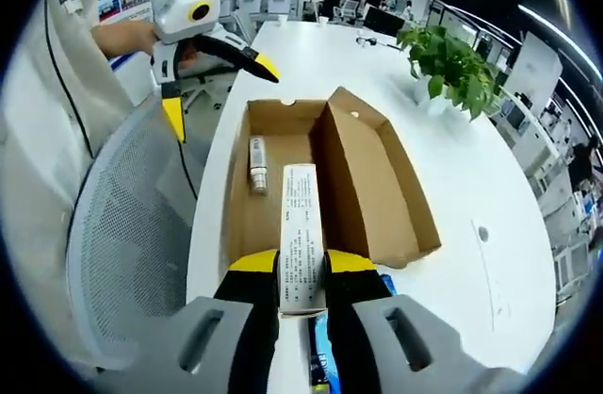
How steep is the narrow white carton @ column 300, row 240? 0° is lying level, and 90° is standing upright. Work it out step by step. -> Ends: upper column 301, row 164; lower column 299, row 314
Axis, lower to upper (right, down, forward): x=0.01, y=-0.82, z=0.57
Up: x=0.08, y=-0.48, z=-0.87
Result: 6°.
